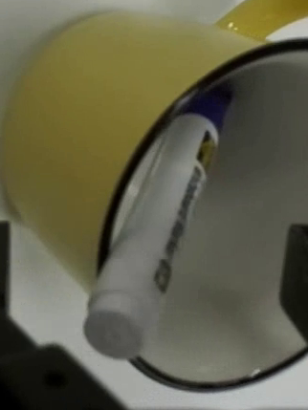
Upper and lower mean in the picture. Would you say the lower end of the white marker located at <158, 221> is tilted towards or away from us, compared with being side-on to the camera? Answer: towards
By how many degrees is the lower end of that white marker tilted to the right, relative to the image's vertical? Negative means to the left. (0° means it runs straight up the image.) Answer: -22
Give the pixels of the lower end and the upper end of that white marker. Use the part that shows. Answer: <104, 355> and <212, 87>
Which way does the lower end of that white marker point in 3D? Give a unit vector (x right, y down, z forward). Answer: (-0.23, 0.54, -0.81)
